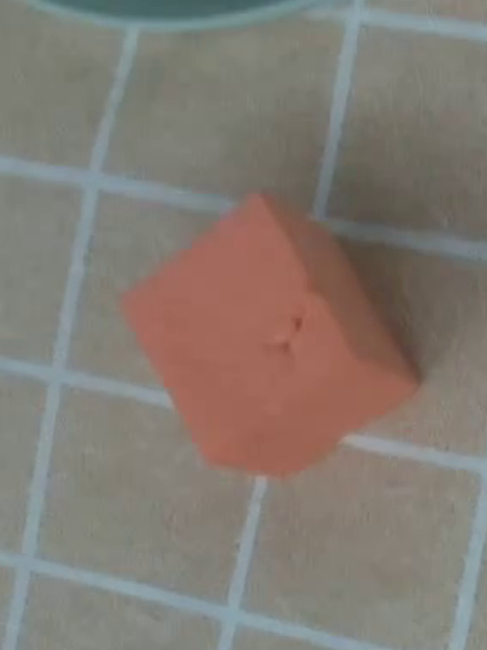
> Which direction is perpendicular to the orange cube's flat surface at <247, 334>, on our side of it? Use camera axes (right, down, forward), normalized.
[-0.42, -0.13, -0.90]
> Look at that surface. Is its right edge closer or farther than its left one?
Closer
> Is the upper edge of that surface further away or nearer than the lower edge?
Further away
